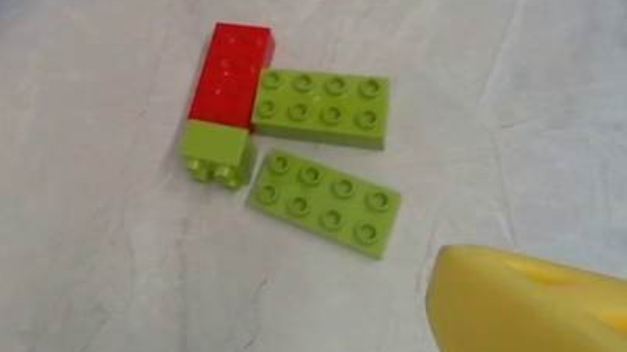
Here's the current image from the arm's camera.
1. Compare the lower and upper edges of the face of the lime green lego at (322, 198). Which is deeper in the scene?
the upper edge
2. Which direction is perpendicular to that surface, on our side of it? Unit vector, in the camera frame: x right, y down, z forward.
[-0.07, -0.29, -0.95]
